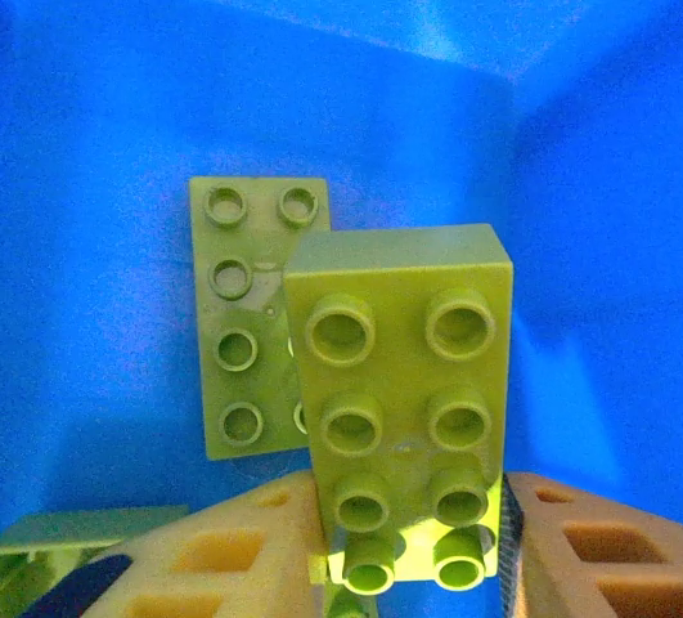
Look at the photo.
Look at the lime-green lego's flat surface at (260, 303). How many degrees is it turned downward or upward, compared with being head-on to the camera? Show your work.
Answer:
Normal (right, down, forward): x=0.17, y=-0.06, z=-0.98
Result: 4° up
